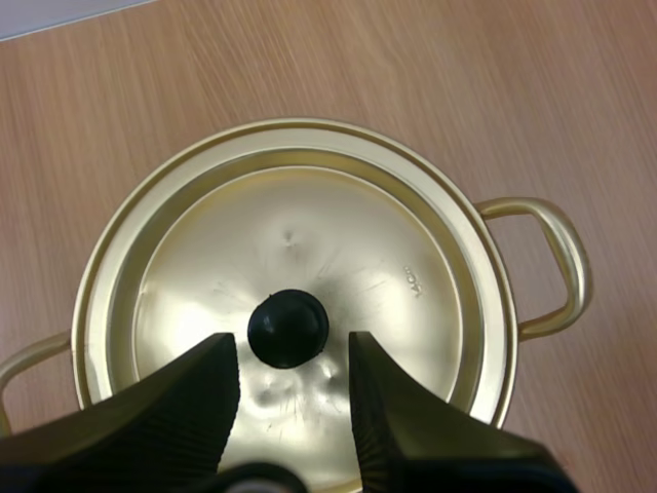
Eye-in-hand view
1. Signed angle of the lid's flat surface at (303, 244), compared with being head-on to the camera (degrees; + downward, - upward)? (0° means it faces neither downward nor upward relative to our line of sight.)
-7
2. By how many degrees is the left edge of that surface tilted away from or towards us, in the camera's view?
Away from us by 5 degrees.
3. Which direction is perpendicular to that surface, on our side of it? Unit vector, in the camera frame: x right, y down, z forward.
x=-0.02, y=-0.11, z=-0.99
